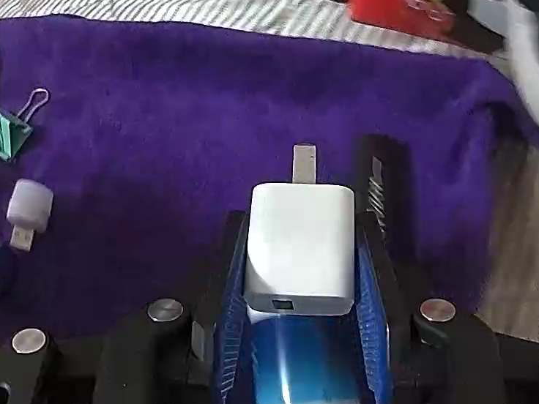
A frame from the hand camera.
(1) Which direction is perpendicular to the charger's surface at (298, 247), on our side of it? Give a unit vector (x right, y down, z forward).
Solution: x=-0.09, y=-0.33, z=-0.94
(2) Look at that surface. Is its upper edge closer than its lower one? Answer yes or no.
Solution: no
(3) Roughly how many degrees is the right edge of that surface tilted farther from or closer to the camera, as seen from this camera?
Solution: 2° closer
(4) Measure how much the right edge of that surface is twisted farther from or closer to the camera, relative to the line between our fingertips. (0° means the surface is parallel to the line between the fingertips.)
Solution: 2° closer
